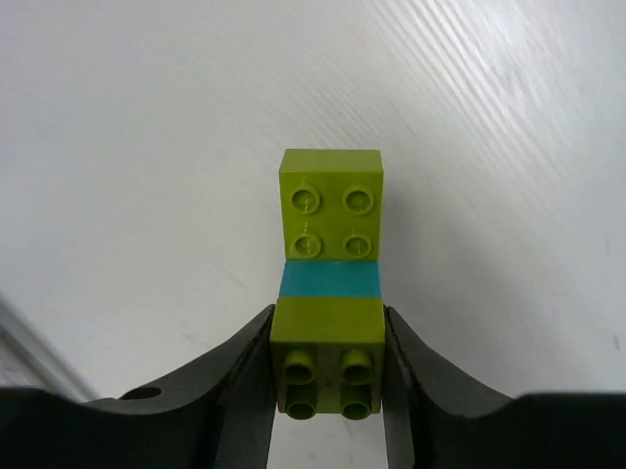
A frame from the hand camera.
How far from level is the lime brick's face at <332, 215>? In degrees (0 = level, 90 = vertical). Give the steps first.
Normal (right, down, forward): x=-0.10, y=0.44, z=-0.89
Up: x=-0.29, y=0.26, z=-0.92
Result: 15 deg
